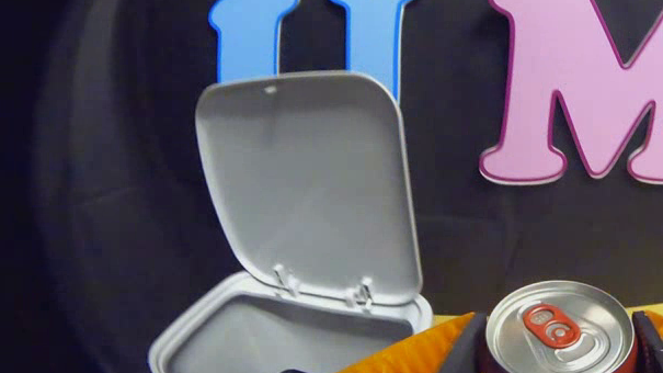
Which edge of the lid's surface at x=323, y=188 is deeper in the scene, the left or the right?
the left edge
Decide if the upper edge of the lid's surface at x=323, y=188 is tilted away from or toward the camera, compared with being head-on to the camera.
toward the camera
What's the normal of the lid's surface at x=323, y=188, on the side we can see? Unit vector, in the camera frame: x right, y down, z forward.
[-0.42, 0.36, -0.83]
